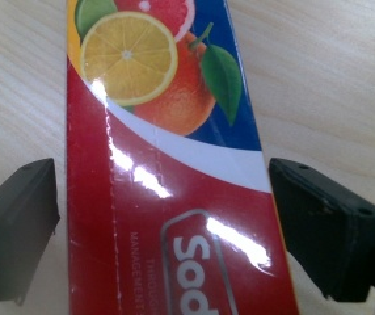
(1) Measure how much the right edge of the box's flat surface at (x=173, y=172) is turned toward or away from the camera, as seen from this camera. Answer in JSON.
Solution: {"direction": "away", "degrees": 4}
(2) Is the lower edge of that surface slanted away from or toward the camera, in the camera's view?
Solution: Toward.
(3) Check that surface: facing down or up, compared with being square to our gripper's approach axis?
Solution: Up.
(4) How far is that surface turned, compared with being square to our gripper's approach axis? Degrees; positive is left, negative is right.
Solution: 5
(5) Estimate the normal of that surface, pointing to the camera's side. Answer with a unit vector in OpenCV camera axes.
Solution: [0.11, -0.28, -0.95]
